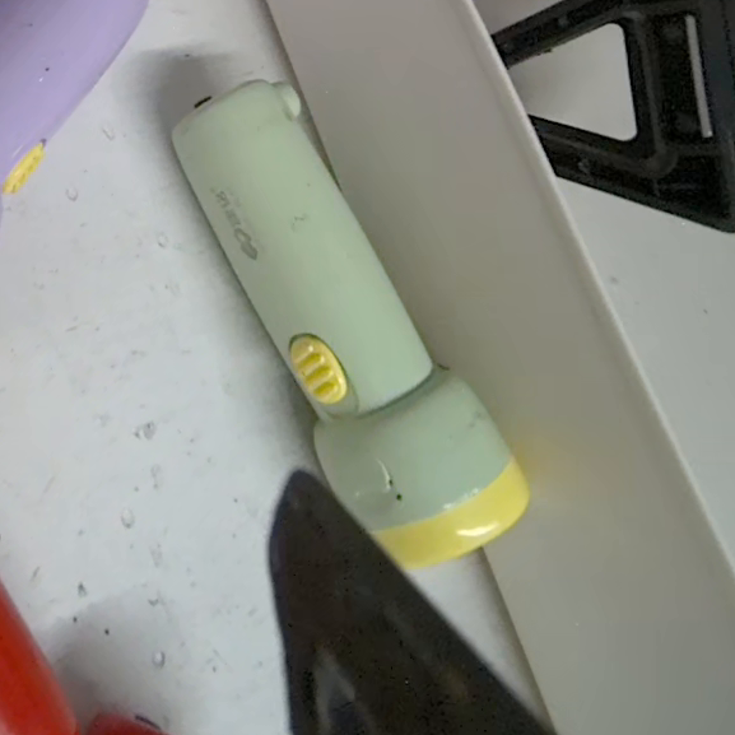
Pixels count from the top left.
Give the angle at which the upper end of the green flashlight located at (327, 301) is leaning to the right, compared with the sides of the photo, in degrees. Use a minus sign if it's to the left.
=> -28
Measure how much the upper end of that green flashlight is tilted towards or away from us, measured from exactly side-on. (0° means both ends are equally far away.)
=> towards us by 5°
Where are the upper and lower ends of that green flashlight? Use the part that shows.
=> (218, 95) and (462, 555)
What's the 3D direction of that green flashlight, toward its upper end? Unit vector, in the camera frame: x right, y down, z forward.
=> [-0.44, -0.89, -0.16]
